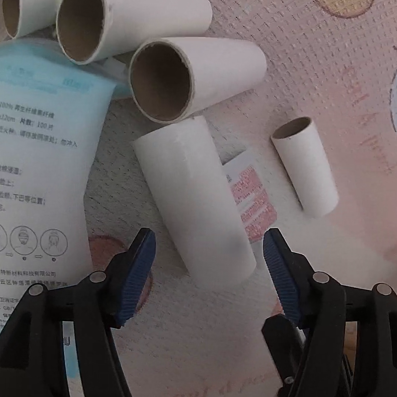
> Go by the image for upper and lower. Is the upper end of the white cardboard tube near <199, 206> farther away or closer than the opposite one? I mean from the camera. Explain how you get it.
Ends: upper <168, 125>; lower <232, 286>
Axis, lower to upper (right, down, forward): x=-0.36, y=-0.92, z=-0.17
Result: Closer
